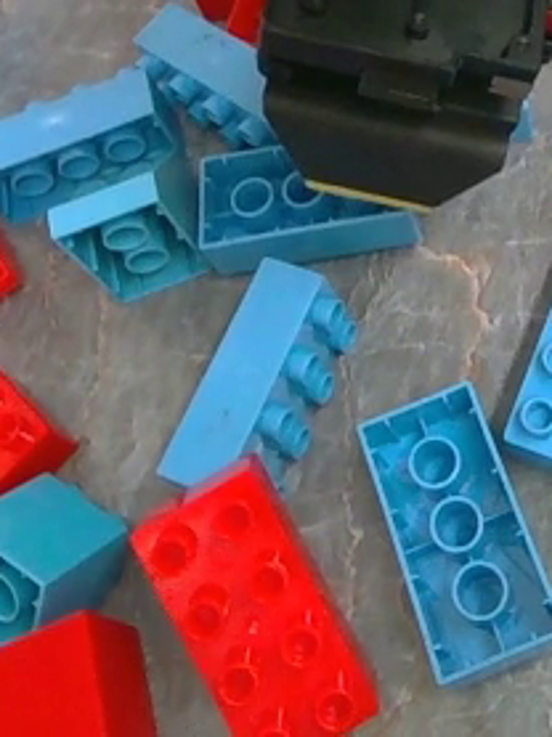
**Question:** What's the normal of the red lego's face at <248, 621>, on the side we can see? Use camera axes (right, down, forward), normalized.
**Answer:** [-0.06, -0.01, -1.00]

